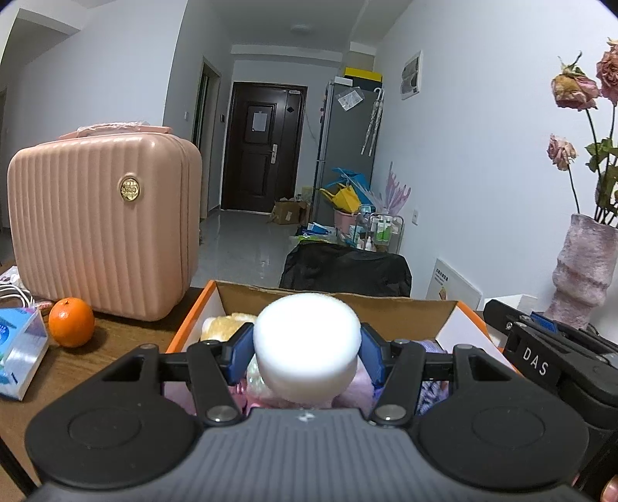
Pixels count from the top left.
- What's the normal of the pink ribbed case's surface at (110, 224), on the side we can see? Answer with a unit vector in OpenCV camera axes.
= (0.08, 0.32, -0.94)
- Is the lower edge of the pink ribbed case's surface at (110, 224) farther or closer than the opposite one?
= farther
